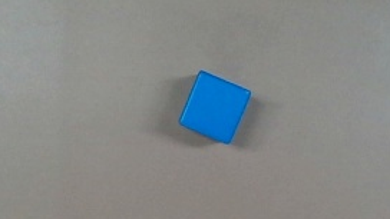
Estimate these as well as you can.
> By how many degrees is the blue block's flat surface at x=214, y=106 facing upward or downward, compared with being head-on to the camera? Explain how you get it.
Normal (right, down, forward): (0.06, -0.01, -1.00)
Result: upward by 1°
